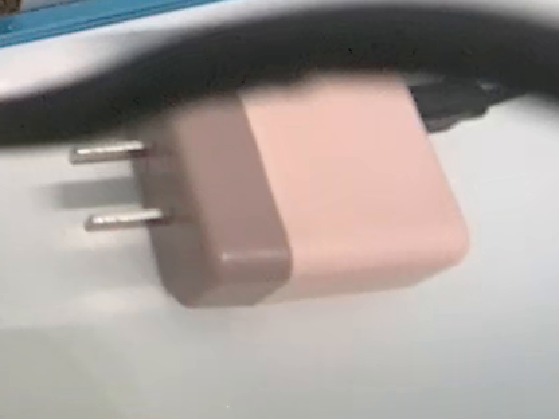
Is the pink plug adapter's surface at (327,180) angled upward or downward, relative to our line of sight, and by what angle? Upward by 23°
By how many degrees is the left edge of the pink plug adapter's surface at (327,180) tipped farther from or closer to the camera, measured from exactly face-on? Closer to the camera by 27°
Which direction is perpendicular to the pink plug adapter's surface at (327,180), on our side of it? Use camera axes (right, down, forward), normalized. (0.40, -0.33, -0.86)
